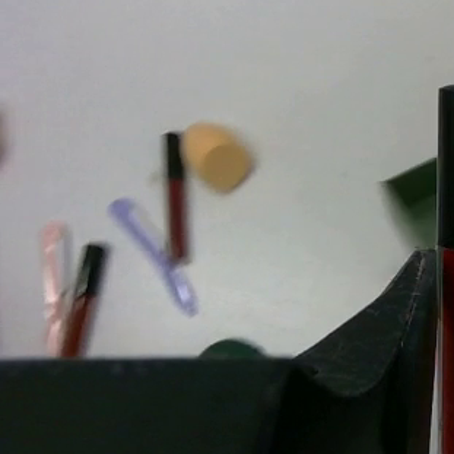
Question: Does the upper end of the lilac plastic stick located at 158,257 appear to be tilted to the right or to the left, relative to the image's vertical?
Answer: left

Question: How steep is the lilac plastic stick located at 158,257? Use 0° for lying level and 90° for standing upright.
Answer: 0 degrees

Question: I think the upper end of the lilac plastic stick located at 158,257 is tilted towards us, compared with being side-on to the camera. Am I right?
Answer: nope

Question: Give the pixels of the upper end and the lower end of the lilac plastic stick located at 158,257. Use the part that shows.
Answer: 116,199 and 198,312

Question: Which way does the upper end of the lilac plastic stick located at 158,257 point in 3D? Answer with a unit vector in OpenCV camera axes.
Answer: x=-0.55, y=-0.77, z=0.31

